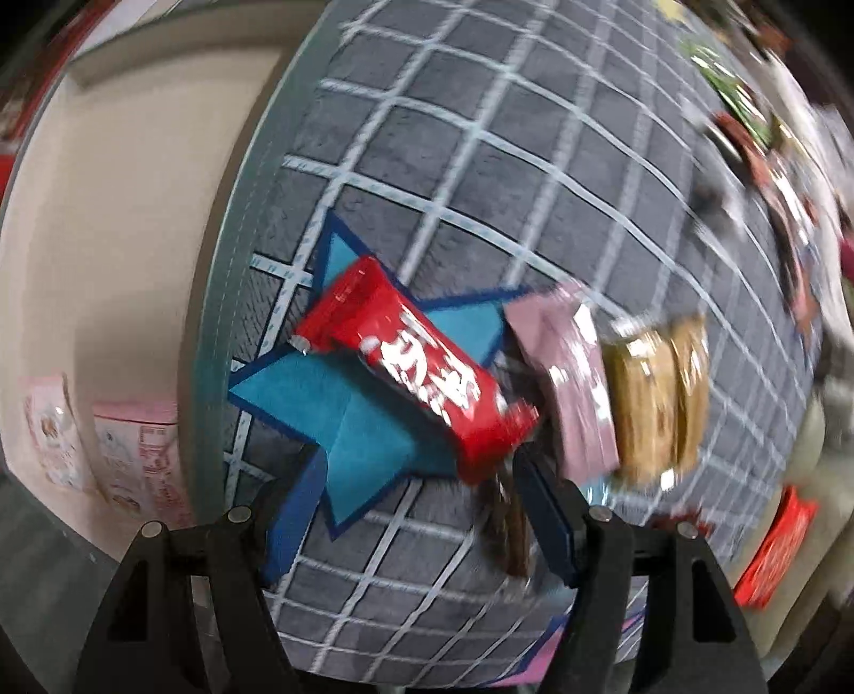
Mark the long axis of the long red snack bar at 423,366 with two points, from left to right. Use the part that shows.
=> 332,283 and 514,449
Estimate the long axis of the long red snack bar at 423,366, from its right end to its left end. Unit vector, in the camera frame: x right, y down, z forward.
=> x=-0.73, y=-0.68, z=-0.11
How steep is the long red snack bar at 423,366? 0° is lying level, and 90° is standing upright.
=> 5°
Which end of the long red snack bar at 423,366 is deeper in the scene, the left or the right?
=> the right end
